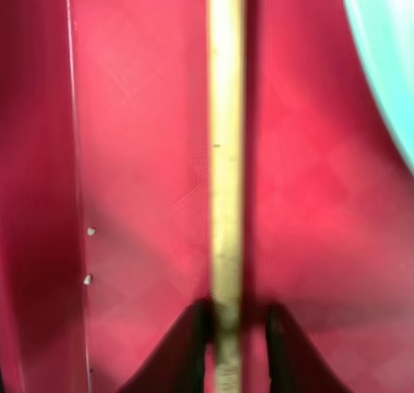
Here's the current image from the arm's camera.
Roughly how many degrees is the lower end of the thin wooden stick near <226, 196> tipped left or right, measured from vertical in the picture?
0°
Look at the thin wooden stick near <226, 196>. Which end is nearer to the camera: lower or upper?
The upper end
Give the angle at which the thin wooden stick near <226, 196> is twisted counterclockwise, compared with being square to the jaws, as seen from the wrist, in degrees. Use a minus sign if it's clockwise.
0
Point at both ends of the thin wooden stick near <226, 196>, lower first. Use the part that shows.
<227, 392> and <225, 0>
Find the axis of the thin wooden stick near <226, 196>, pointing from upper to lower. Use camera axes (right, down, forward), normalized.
x=0.02, y=0.95, z=0.30
